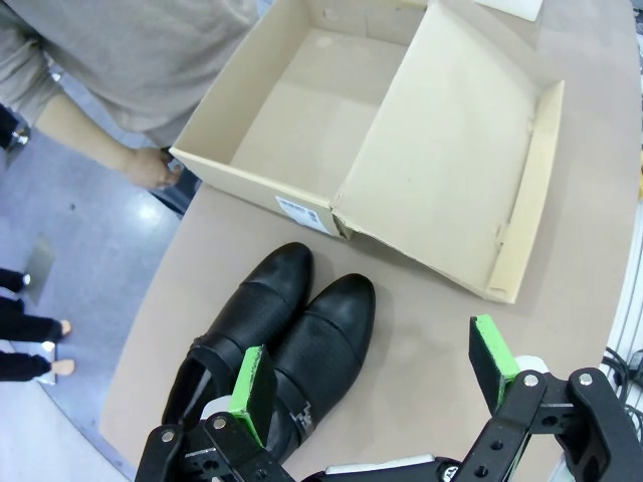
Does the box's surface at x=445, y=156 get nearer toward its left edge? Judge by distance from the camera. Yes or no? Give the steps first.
Normal (right, down, forward): [0.35, 0.03, -0.94]
Result: Yes
